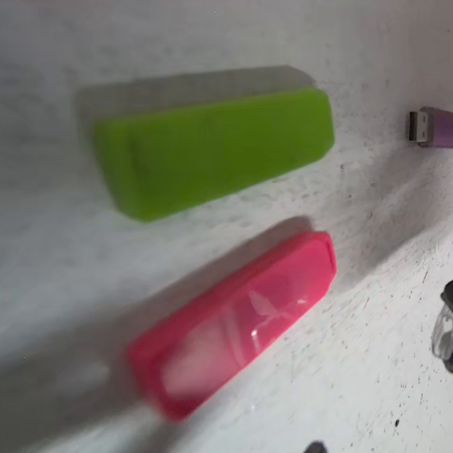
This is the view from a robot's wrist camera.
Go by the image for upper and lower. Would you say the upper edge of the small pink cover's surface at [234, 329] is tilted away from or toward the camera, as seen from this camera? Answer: Toward the camera
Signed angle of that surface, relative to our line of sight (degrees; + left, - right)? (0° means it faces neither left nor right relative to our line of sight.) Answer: -41
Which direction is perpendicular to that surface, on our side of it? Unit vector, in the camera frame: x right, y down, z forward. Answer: [0.60, 0.11, -0.79]
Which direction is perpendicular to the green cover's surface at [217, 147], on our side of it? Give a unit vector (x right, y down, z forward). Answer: [0.61, 0.18, -0.78]
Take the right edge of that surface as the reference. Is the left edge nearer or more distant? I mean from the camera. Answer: Nearer
